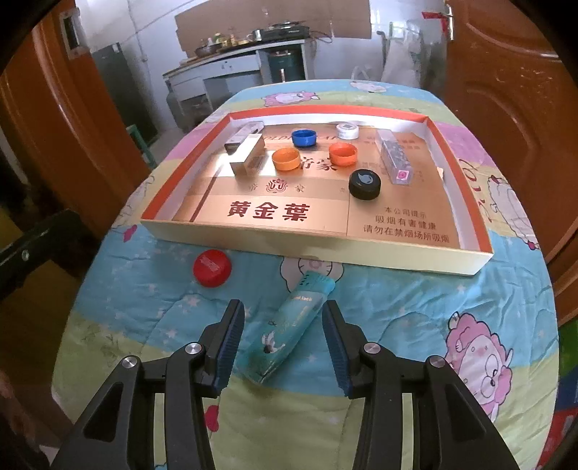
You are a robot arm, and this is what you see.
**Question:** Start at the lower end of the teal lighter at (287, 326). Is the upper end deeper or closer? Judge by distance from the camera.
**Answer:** Deeper

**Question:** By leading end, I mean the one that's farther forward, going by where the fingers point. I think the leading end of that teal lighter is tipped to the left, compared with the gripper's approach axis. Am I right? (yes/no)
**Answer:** No

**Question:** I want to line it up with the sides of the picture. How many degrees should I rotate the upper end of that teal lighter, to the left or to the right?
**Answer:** Turn it 36 degrees left

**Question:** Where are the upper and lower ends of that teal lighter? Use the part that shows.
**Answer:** (324, 273) and (247, 378)

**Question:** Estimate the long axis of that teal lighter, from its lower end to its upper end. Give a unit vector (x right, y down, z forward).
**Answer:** [0.57, -0.68, 0.45]

